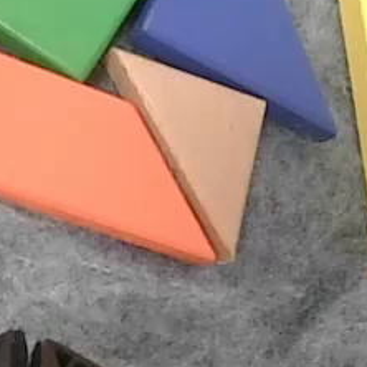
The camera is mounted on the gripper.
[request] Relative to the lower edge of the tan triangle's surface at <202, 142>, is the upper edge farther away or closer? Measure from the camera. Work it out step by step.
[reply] Normal (right, down, forward): (0.37, -0.16, -0.92)
Result: farther away
